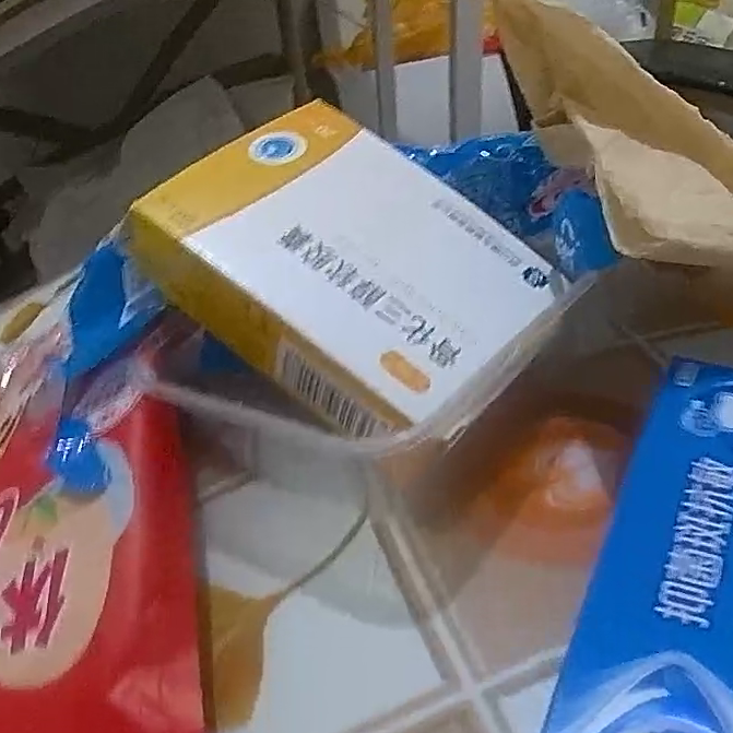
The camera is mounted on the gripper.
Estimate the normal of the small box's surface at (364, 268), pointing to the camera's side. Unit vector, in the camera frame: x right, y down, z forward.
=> (0.16, -0.53, -0.83)
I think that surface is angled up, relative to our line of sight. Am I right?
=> yes
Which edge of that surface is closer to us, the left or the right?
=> left
